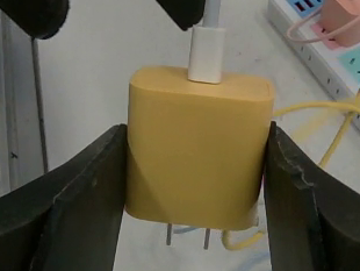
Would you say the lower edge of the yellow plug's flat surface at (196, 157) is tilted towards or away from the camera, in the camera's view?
Away

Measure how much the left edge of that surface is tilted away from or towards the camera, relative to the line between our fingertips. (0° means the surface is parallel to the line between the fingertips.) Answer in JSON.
{"direction": "away", "degrees": 1}

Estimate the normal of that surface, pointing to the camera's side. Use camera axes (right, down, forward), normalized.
(-0.09, 0.37, -0.92)

